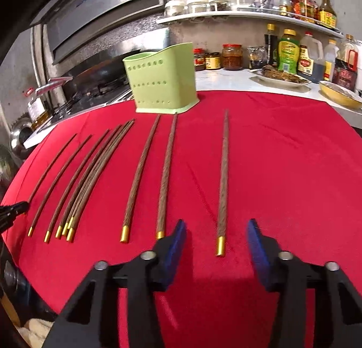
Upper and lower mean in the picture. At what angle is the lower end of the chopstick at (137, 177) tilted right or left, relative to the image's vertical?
left by 16°

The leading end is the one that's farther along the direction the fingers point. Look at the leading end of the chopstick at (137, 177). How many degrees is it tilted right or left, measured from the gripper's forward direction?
left by 8°

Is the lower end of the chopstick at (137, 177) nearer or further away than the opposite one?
nearer

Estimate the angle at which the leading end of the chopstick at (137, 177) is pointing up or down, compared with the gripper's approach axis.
up by 34°

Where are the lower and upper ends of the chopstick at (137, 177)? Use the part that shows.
(123, 242) and (159, 114)

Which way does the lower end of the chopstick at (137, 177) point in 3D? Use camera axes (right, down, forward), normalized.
x=-0.03, y=0.71, z=-0.71

